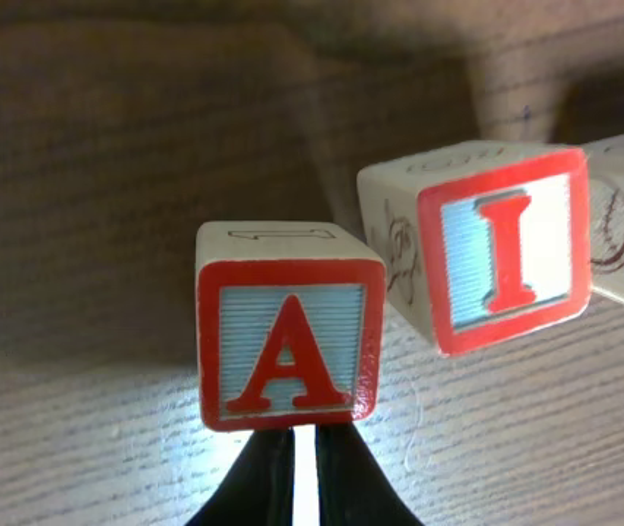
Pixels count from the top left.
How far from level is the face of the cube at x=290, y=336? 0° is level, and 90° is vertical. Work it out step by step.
Normal (right, down, forward): x=0.18, y=0.23, z=-0.96
Up: x=0.23, y=0.27, z=-0.94
Result: 4°
